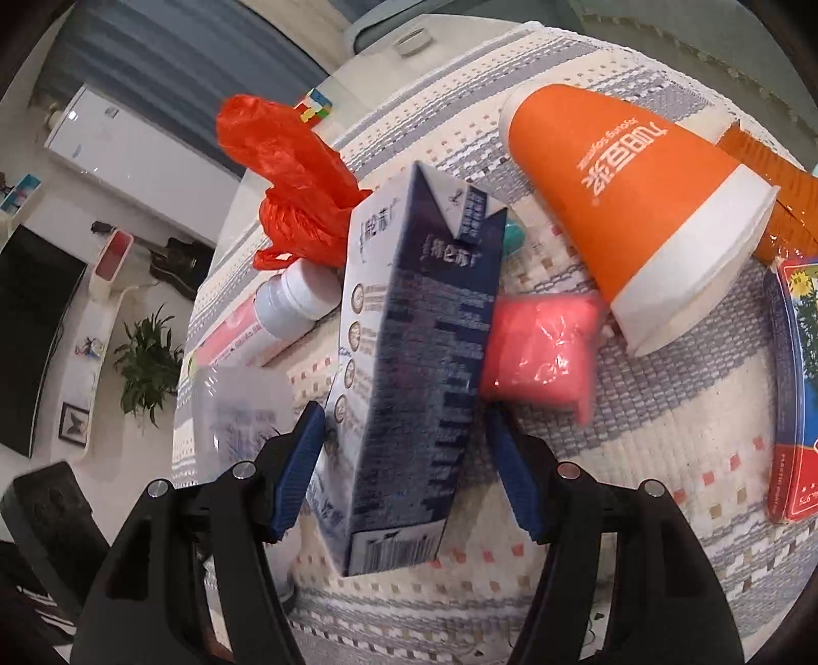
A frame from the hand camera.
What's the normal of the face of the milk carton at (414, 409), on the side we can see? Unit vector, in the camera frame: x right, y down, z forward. x=0.39, y=0.08, z=-0.92
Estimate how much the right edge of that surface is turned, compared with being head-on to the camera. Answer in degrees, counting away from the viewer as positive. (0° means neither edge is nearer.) 25
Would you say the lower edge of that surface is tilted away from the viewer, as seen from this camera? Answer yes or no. Yes.
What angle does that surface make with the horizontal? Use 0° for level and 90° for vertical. 64 deg.
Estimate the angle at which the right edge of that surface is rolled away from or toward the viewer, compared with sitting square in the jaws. 23 deg away.
